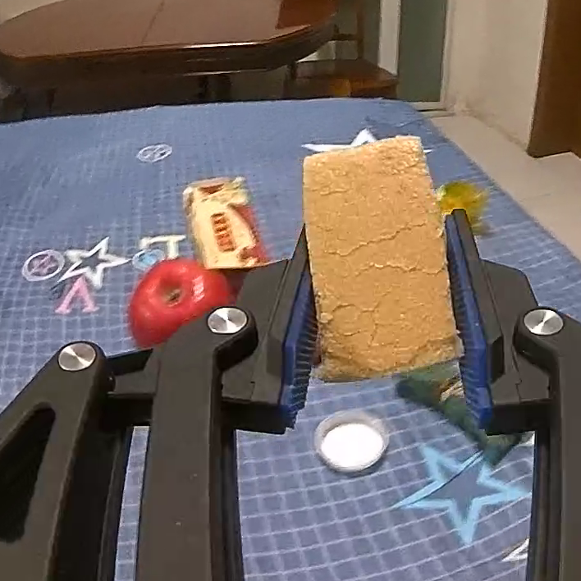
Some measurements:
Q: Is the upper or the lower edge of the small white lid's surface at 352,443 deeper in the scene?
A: Upper.
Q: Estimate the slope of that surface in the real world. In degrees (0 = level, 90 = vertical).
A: 2 degrees.
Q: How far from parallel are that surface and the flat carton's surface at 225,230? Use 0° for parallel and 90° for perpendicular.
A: 2 degrees.
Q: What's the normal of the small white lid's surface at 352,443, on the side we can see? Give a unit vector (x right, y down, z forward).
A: x=-0.04, y=-0.77, z=-0.64
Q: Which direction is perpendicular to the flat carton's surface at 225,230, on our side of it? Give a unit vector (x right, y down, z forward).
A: x=-0.05, y=-0.74, z=-0.67
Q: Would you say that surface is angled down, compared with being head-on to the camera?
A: Nope.
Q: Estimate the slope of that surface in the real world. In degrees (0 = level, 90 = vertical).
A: 1 degree.
